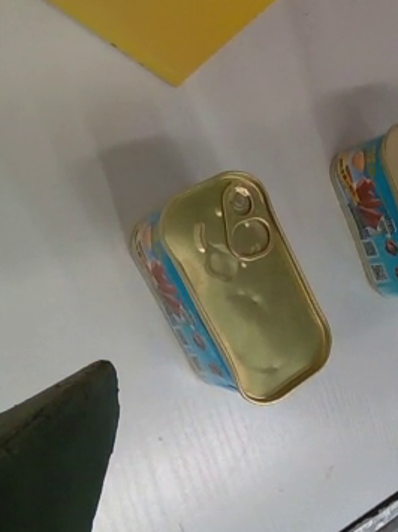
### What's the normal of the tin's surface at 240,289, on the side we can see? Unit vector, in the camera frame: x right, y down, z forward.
(0.38, -0.08, -0.92)

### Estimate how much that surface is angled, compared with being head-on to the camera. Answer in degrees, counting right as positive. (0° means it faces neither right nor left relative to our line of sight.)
26

